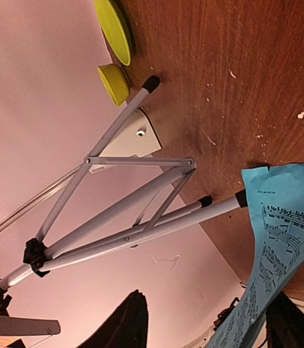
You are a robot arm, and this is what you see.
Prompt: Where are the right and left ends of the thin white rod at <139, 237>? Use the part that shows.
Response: <238, 202> and <39, 268>

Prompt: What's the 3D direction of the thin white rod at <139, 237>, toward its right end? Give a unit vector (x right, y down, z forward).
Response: x=0.89, y=-0.36, z=-0.26

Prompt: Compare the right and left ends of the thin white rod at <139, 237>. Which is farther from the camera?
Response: left

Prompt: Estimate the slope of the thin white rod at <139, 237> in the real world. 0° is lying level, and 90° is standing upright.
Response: 69 degrees

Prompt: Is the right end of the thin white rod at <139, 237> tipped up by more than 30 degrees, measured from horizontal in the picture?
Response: no

